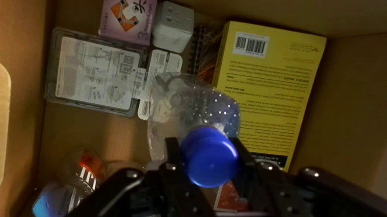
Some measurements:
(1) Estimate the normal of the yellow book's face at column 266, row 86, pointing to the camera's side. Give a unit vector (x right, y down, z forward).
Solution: x=0.23, y=0.20, z=-0.95
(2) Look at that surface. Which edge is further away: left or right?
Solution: the right edge
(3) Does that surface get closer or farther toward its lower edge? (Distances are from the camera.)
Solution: farther
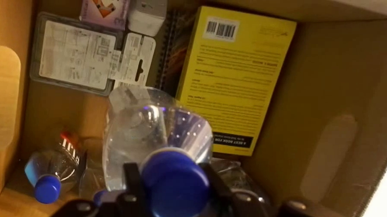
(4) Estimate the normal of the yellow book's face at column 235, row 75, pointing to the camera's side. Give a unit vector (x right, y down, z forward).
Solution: x=0.26, y=0.25, z=-0.93
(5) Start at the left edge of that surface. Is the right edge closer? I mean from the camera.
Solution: no
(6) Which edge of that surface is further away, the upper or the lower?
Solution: the lower edge
